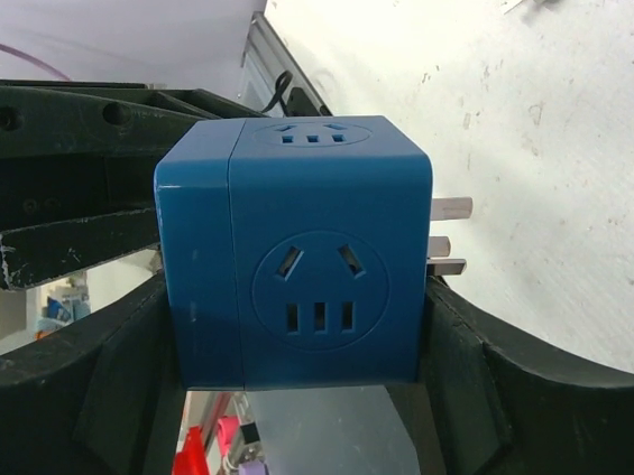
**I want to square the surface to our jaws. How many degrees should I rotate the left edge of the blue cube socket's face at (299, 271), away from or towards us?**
turn it away from us by 2 degrees

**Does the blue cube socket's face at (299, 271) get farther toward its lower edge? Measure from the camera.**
yes

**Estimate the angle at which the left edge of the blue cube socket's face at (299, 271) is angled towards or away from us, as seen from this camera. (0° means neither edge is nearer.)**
towards us by 1 degree

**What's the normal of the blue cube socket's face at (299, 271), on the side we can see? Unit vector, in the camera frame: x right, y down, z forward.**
x=0.06, y=0.37, z=-0.93

